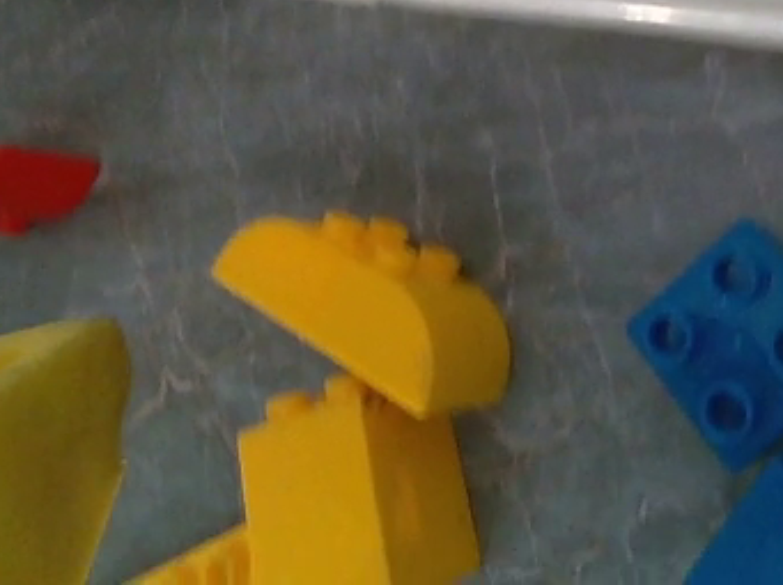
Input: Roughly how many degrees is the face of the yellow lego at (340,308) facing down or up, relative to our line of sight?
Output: Up by 3 degrees.
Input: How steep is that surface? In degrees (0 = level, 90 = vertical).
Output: 2 degrees.
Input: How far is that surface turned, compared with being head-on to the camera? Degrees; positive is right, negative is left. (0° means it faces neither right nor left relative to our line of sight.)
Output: -38
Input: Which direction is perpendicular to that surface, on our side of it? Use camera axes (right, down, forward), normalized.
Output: (-0.58, -0.05, -0.81)
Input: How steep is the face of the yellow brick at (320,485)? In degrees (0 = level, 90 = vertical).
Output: 2 degrees.
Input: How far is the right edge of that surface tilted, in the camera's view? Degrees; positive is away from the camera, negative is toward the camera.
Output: -40
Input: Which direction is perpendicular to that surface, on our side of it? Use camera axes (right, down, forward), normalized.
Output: (-0.59, -0.04, -0.81)
